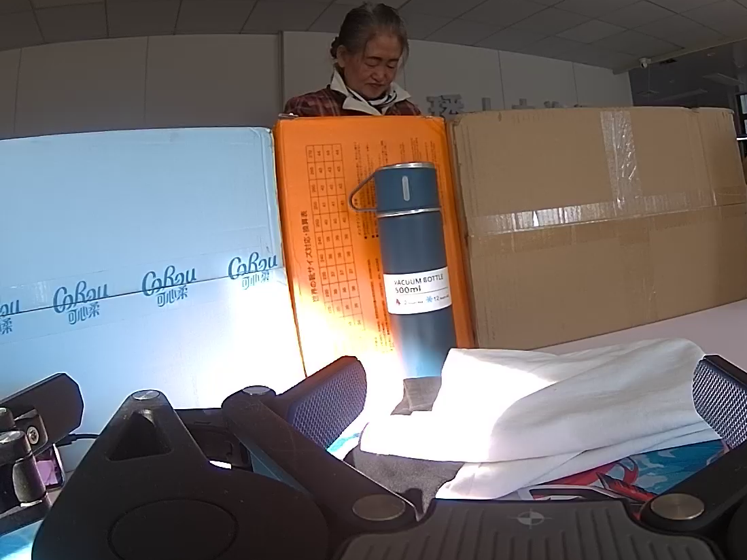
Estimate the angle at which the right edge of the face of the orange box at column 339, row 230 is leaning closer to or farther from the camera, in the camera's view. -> Farther by 16 deg.
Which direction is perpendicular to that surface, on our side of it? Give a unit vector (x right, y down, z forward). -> x=0.34, y=0.02, z=-0.94
